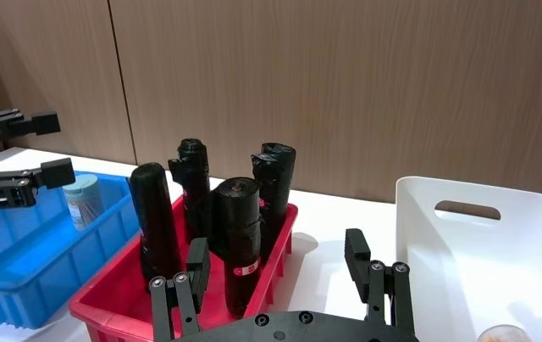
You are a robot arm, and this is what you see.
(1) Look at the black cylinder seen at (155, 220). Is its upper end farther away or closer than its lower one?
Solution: Closer.
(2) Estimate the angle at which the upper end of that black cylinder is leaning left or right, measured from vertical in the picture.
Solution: Left by 10 degrees.
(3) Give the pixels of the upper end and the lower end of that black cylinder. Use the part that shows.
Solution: (145, 163) and (166, 279)
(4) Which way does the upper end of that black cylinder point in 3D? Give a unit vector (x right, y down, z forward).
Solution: x=-0.04, y=-0.91, z=-0.42
